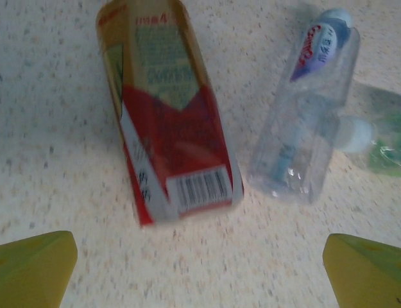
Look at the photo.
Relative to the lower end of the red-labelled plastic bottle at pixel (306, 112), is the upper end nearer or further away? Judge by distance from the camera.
Further away.
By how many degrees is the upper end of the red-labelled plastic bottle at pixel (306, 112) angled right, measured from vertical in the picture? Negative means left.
18
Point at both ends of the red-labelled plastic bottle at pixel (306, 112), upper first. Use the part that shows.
(340, 8) and (278, 198)
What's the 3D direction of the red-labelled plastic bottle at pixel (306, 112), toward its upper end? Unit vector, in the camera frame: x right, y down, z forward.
[0.36, -0.92, 0.15]
